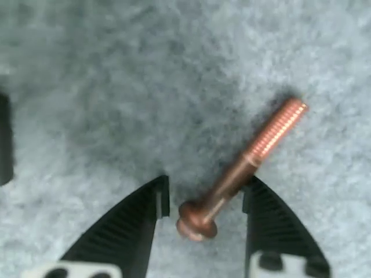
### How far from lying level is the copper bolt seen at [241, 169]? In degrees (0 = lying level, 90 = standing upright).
2 deg.

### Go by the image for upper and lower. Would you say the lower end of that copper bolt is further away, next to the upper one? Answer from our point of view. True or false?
True.

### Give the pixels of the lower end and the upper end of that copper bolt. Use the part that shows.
[183, 236] and [301, 100]

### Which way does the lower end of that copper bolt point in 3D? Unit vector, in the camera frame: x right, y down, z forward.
(-0.55, 0.77, 0.34)

